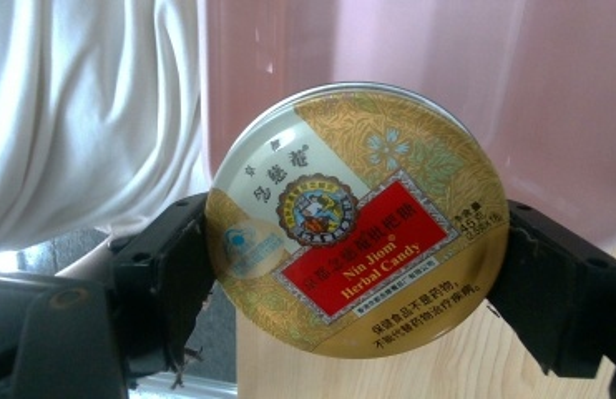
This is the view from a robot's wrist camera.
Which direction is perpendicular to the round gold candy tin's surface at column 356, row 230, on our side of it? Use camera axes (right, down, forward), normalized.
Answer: [-0.07, 0.34, -0.94]
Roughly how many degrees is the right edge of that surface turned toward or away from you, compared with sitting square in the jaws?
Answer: toward me by 4°
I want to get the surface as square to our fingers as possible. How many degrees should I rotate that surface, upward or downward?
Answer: turn it upward by 2°
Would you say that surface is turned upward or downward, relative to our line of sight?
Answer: downward
